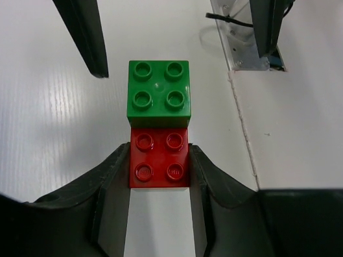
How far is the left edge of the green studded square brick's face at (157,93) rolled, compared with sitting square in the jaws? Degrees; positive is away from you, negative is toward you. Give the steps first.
Normal (right, down, forward): (0.03, -0.28, -0.96)
Line between the fingertips: (1.00, -0.01, 0.00)
Result: -2

